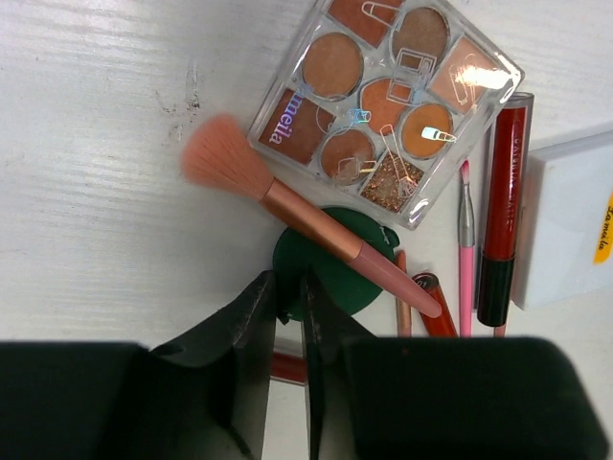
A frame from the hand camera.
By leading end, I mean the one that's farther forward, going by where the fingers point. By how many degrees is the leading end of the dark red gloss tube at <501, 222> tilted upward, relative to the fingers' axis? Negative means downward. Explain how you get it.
Ends: upper <512, 106>; lower <490, 333>
Axis, lower to upper (right, down, forward): x=-0.16, y=-0.88, z=-0.45
Fingers: x=0.00, y=-0.76, z=0.65
Result: 68
